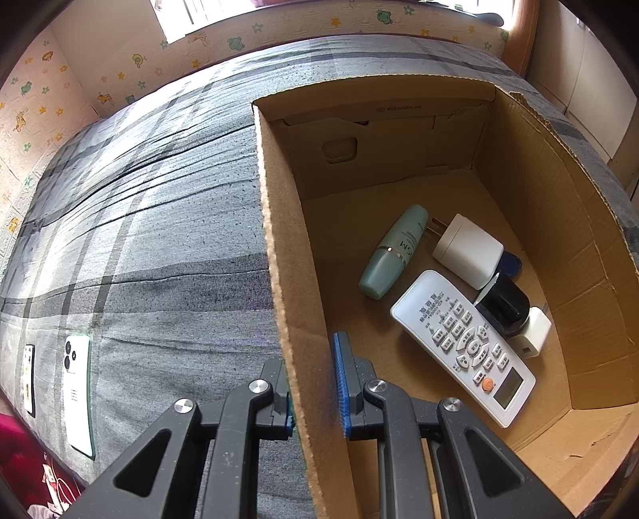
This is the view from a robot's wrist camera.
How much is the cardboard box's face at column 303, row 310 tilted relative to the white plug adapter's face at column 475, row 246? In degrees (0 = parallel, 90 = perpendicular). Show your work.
Normal (right, down, forward): [0.92, -0.34, -0.22]
Other normal: [-0.17, -0.46, -0.87]
Result: 79 deg
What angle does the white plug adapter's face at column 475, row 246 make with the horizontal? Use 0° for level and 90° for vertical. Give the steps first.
Normal (right, down, forward): [-0.17, -0.46, -0.87]
Up: [-0.14, -0.47, -0.87]
Result: 2 deg
